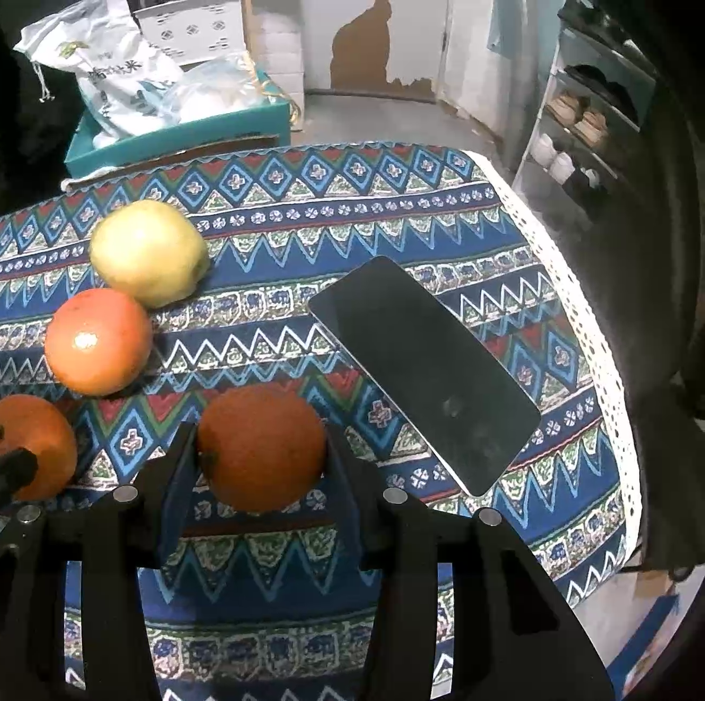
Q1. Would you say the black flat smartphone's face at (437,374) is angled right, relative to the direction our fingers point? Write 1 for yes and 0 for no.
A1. 0

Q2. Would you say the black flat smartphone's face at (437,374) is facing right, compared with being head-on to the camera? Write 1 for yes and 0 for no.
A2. 1

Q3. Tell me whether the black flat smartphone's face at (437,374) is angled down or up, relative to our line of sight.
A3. up

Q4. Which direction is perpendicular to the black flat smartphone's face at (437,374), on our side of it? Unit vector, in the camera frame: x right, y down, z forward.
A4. (0.10, -0.45, -0.89)

